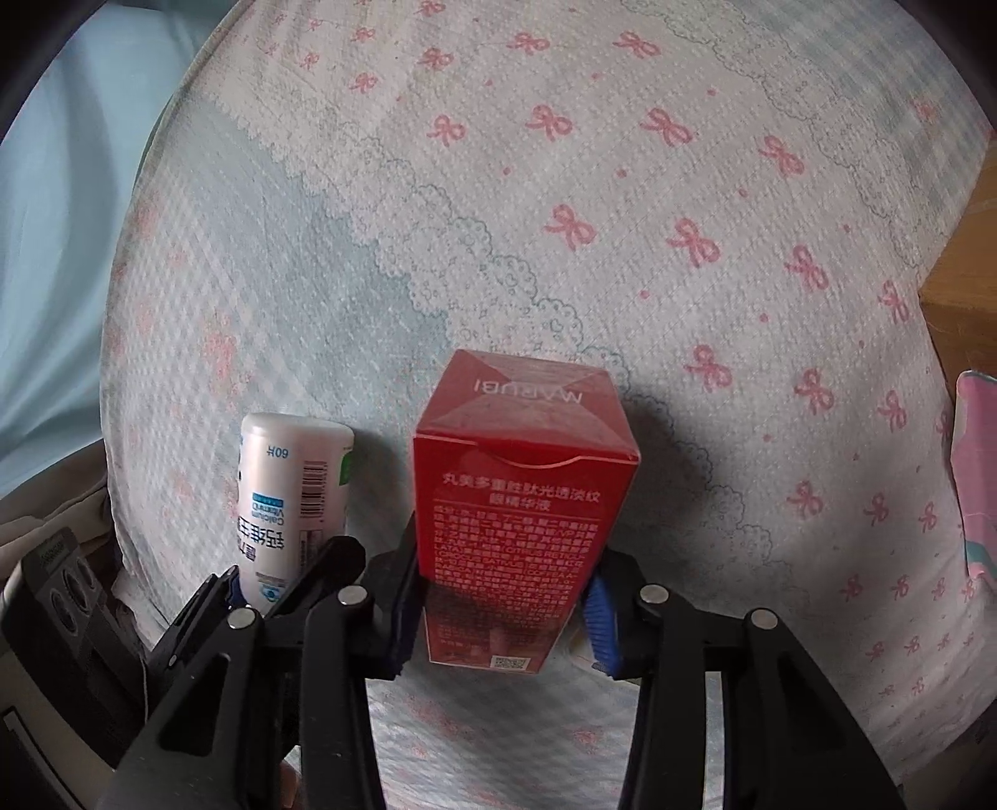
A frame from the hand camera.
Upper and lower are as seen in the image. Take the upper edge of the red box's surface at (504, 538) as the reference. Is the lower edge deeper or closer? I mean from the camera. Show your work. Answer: Normal (right, down, forward): (-0.10, 0.43, -0.90)
Result: deeper
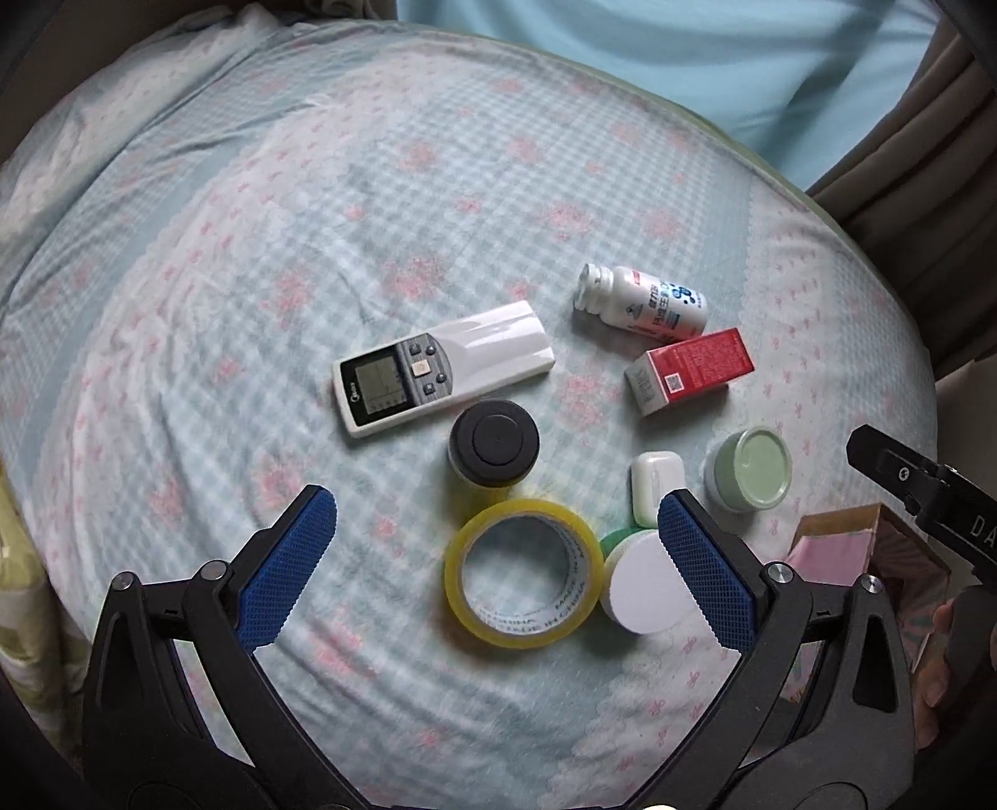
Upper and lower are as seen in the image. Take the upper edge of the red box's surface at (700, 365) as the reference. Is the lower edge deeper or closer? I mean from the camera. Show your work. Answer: Normal (right, down, forward): (0.12, -0.26, -0.96)
Result: closer
